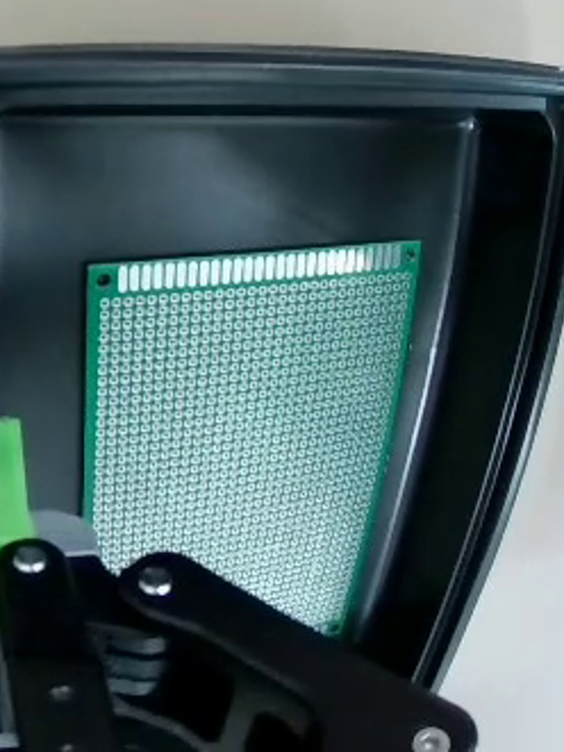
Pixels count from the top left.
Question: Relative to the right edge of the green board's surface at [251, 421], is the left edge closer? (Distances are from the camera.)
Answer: yep

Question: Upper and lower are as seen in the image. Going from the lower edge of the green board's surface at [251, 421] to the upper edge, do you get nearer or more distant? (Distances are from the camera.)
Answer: nearer

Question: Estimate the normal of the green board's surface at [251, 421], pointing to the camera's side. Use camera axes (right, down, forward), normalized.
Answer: (0.42, 0.45, -0.79)

